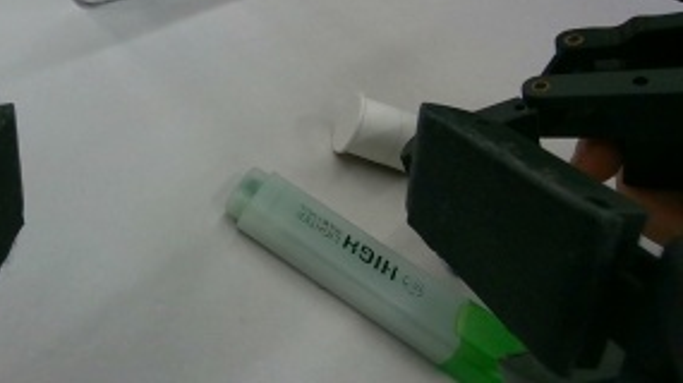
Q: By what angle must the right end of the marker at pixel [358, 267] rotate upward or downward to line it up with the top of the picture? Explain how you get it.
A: Ends: right [512, 372]; left [237, 184]
Result: Turn it up by 34 degrees
